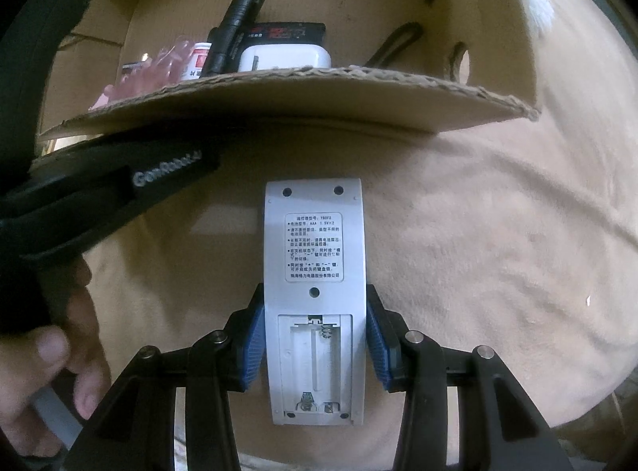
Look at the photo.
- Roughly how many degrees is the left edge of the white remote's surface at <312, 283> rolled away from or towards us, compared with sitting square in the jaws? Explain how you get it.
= Normal (right, down, forward): x=-0.06, y=-0.14, z=-0.99
Line between the fingertips: x=1.00, y=0.00, z=0.01
Result: away from us by 4°
